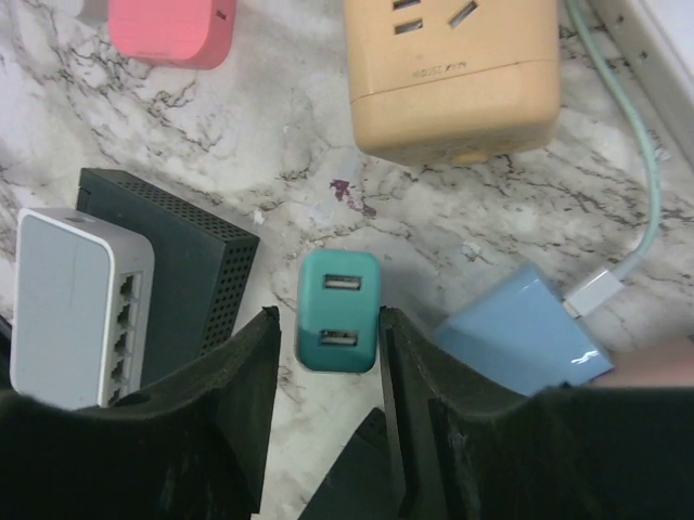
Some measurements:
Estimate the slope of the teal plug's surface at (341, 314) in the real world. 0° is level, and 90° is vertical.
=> 29°
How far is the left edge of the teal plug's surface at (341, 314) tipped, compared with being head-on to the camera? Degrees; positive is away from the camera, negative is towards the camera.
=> -3
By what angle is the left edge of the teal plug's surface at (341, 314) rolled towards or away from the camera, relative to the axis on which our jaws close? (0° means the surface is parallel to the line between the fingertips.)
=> 5° towards the camera
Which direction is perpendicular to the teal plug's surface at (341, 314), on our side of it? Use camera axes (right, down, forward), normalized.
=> (0.07, -0.04, -1.00)
